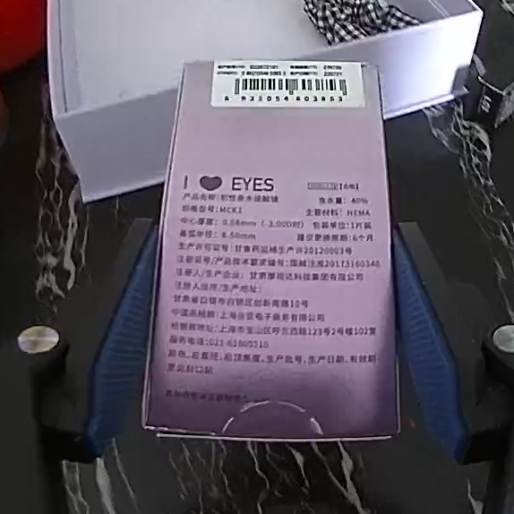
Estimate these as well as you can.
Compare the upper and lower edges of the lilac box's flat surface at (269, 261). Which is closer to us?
lower
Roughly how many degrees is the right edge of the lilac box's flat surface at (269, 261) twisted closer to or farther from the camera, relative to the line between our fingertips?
0 degrees
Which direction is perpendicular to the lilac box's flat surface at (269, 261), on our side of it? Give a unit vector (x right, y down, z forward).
x=-0.01, y=-0.28, z=-0.96
